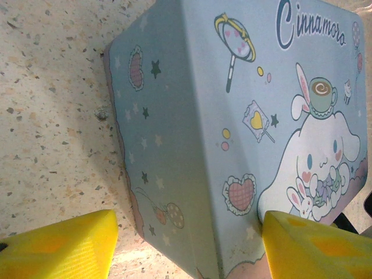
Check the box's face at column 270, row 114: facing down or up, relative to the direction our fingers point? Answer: Up
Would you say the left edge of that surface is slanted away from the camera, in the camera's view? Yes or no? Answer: No
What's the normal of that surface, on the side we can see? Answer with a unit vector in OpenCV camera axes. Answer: x=0.59, y=0.03, z=-0.80
